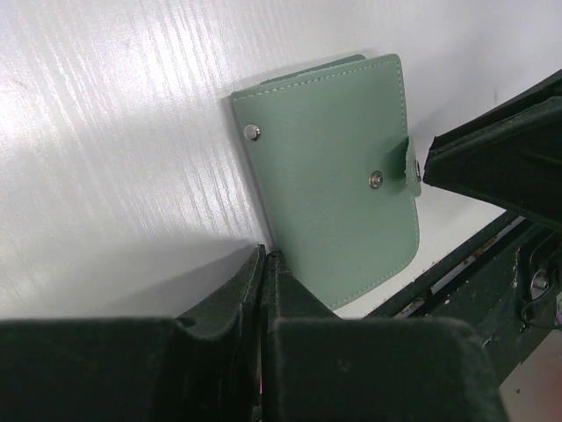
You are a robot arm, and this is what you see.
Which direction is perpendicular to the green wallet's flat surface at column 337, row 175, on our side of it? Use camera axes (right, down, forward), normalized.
[0.48, 0.18, -0.86]
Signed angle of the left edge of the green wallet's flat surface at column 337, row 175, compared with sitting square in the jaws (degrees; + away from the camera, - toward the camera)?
-29
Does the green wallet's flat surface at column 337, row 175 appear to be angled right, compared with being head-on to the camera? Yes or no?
yes
